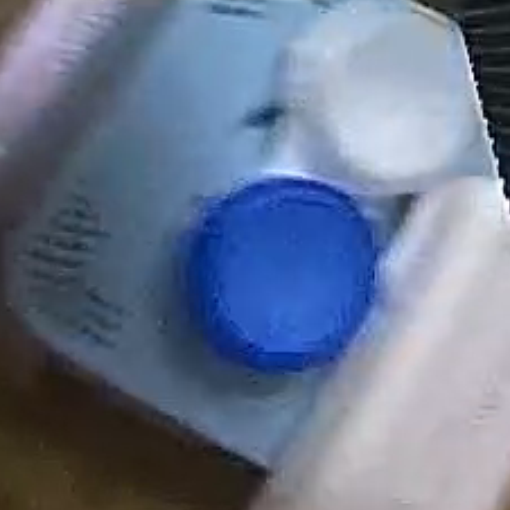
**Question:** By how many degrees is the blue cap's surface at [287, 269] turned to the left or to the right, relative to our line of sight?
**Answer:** 20 degrees right

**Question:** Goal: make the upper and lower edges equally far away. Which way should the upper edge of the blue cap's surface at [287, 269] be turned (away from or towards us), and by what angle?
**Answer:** turn it 1 degree towards us

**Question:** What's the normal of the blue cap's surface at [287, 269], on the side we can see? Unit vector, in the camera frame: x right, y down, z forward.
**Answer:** [0.33, -0.02, -0.94]

